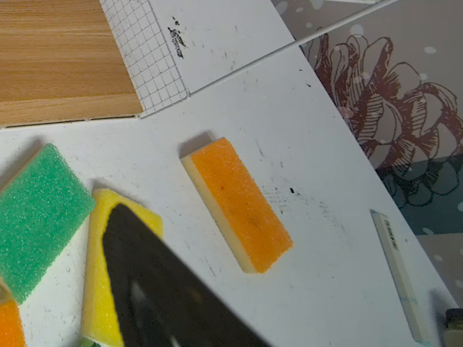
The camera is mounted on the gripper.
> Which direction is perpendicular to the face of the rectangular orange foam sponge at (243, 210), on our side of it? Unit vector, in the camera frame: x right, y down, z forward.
[0.73, -0.26, -0.63]
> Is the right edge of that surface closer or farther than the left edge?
farther
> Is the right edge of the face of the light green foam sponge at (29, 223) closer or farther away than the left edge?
farther away
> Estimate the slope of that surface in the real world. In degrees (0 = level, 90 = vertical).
1 degree
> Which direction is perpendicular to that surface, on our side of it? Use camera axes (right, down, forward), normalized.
[0.76, -0.26, -0.59]
